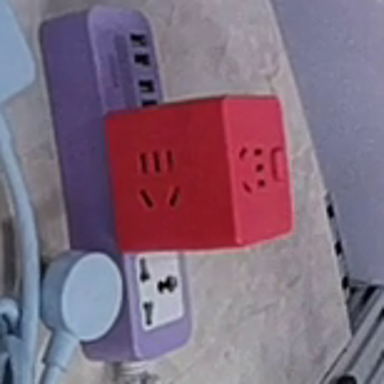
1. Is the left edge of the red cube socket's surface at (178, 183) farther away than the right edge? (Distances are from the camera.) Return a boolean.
True
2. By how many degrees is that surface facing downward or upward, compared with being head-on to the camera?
5 deg downward
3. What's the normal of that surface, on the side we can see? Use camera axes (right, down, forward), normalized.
[-0.51, 0.09, -0.86]
